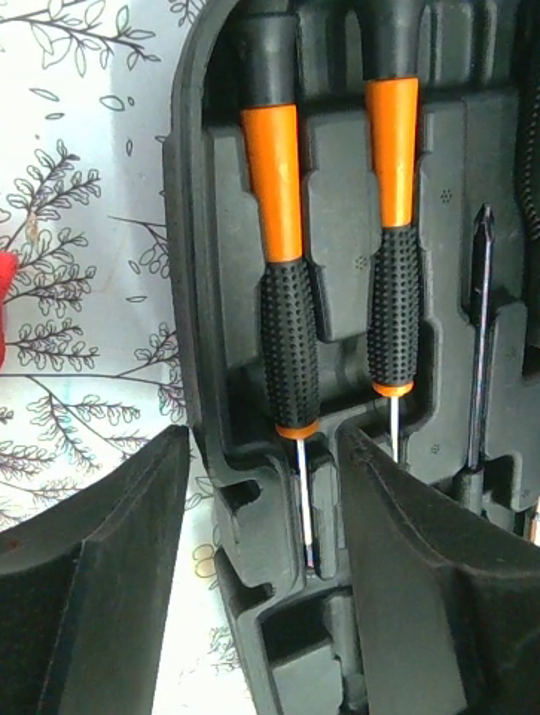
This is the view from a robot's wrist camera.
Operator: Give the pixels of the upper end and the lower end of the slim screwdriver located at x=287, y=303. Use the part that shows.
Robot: x=261, y=13 and x=310, y=568
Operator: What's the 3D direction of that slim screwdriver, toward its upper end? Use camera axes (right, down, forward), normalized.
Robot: [-0.10, -0.91, -0.40]
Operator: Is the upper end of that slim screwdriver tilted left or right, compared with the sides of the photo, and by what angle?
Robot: Left by 5 deg.
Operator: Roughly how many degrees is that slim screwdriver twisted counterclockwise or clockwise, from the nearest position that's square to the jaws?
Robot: Counterclockwise by 6 deg.
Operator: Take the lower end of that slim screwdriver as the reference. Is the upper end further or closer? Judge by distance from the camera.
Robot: Closer.
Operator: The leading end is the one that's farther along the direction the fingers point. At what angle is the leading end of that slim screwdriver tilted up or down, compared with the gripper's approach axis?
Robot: Up by 64 deg.
